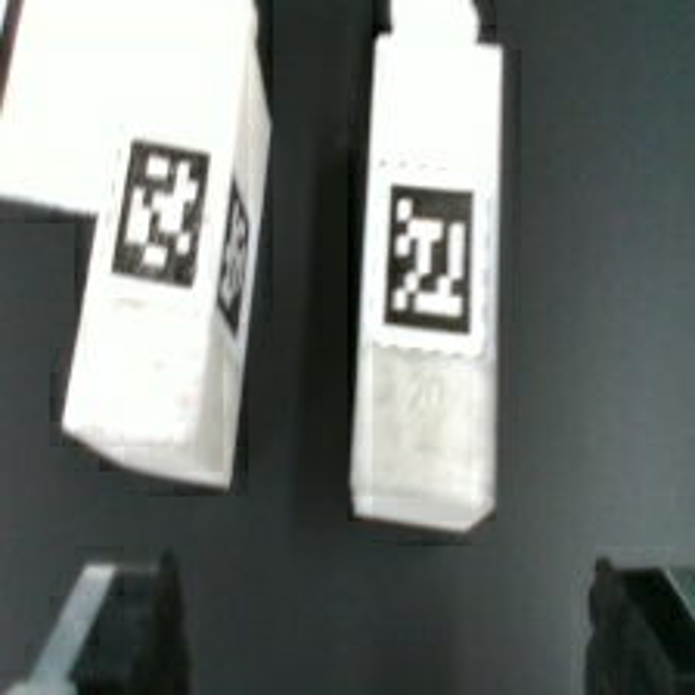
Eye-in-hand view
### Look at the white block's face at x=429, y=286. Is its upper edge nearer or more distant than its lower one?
more distant

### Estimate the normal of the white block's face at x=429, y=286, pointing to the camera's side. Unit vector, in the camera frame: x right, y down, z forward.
(-0.05, -0.27, -0.96)

